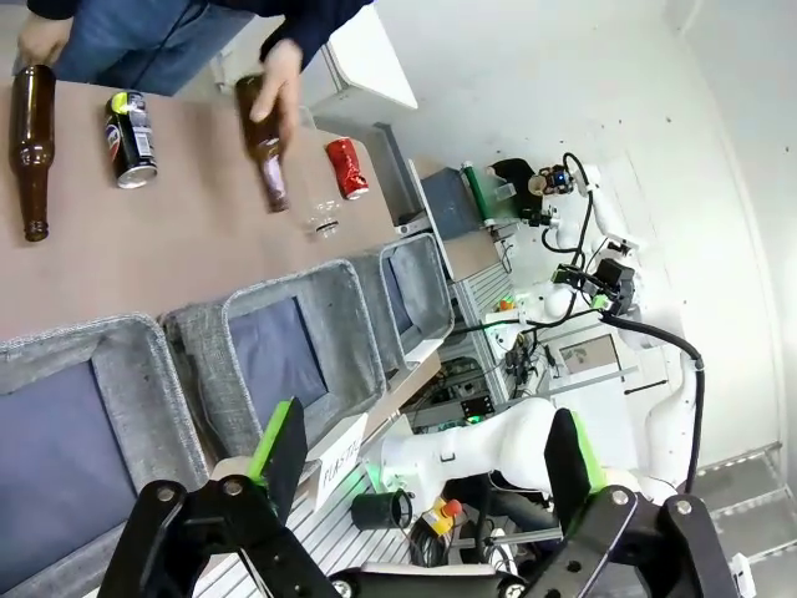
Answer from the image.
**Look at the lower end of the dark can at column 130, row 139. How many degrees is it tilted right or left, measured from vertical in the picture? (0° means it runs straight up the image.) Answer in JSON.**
{"direction": "right", "degrees": 10}

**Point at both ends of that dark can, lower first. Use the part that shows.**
column 139, row 186 and column 122, row 91

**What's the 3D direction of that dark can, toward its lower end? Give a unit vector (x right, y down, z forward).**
[0.32, 0.95, 0.04]

